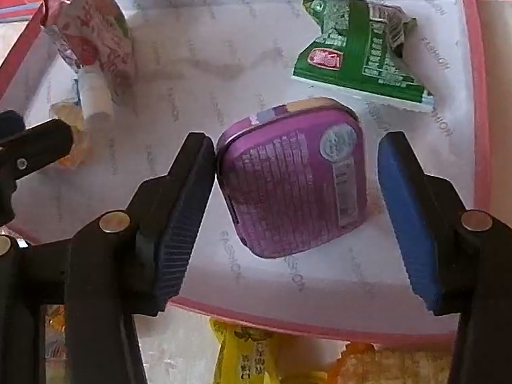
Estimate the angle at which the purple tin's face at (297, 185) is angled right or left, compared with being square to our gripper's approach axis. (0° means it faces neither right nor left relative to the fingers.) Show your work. Normal (right, down, forward): [0.11, 0.65, -0.75]
Fingers: [0.09, -0.59, 0.80]
Result: 11 deg right
